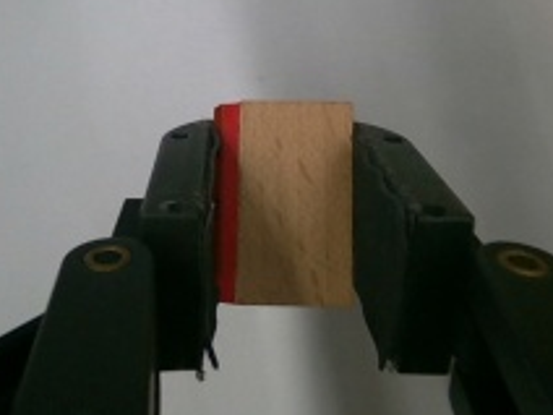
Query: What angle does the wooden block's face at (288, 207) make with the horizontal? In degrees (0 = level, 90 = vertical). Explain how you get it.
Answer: Normal (right, down, forward): x=0.06, y=0.03, z=-1.00
Up: x=0.06, y=-0.06, z=-1.00
Result: 5°
